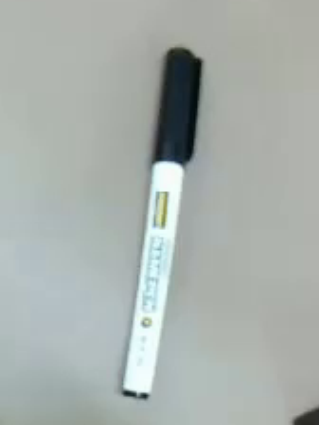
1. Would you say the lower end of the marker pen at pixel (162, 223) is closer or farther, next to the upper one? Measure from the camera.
Closer.
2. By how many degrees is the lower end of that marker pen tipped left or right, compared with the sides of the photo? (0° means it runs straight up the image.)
Left by 8°.
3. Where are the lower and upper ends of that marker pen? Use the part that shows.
(135, 397) and (182, 48)
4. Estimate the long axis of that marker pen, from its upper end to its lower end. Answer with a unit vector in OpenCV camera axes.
(-0.14, 0.97, -0.21)
